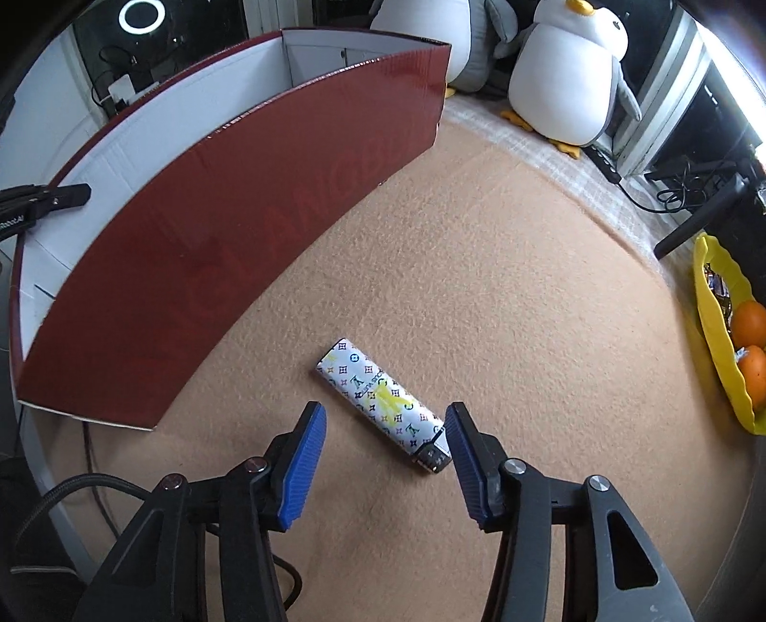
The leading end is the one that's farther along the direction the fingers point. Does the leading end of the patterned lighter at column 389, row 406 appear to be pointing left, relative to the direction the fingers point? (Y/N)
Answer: Y
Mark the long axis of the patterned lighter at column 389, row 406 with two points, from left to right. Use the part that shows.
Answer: column 330, row 348 and column 449, row 462
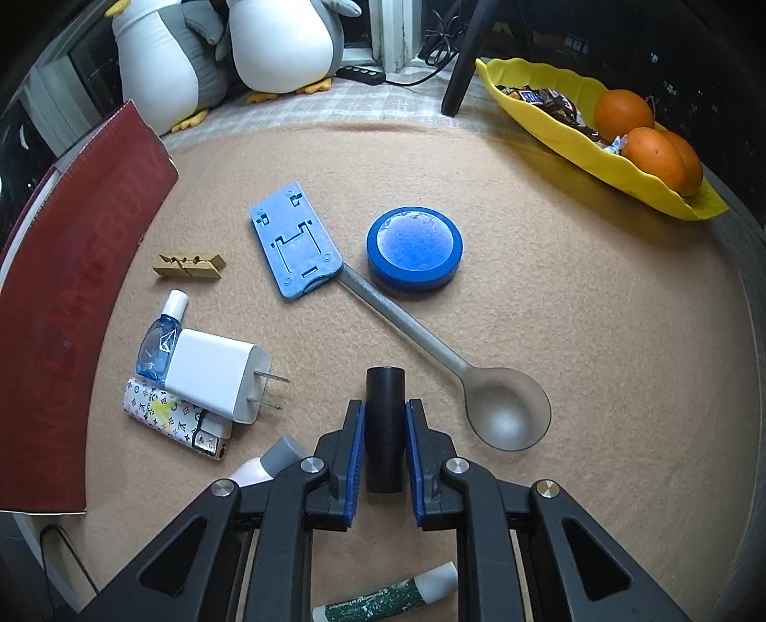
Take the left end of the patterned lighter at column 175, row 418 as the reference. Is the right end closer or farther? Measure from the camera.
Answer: Closer
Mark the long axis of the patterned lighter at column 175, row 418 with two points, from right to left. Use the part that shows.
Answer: column 228, row 445 and column 125, row 388
